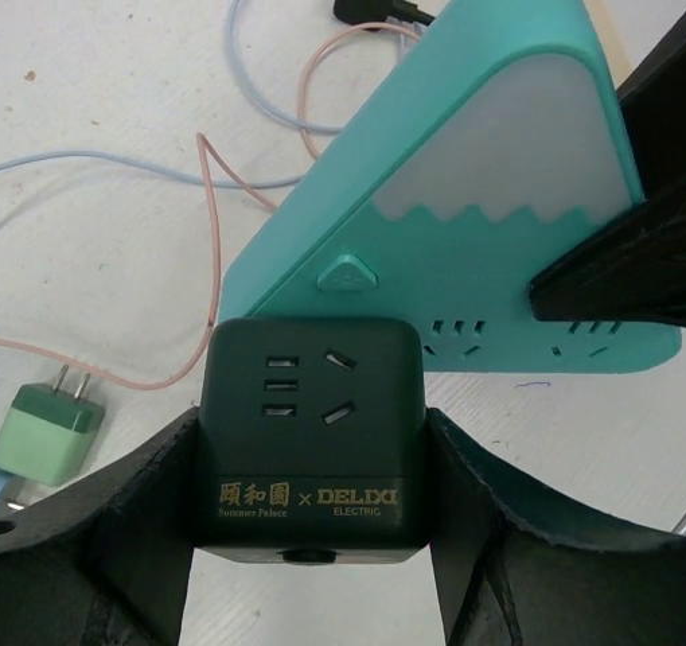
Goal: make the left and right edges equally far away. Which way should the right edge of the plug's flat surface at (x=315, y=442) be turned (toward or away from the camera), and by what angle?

Turn it away from the camera by 6 degrees.

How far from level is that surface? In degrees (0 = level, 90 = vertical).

26 degrees.

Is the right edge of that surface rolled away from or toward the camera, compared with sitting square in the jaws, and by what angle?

Toward by 3 degrees.

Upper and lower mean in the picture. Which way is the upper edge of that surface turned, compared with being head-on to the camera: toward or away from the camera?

Away.

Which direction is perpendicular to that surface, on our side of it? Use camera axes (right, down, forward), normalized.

(-0.05, -0.49, -0.87)

